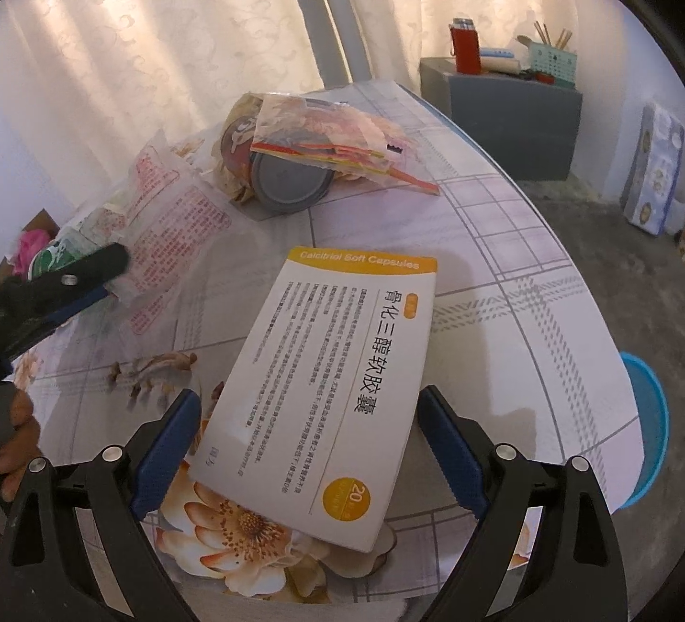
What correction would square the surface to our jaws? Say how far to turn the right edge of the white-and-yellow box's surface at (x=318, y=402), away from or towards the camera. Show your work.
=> Normal (right, down, forward): (-0.16, -0.49, -0.85)
Line between the fingertips: (0.99, 0.00, 0.11)
Result: turn it 15° away from the camera
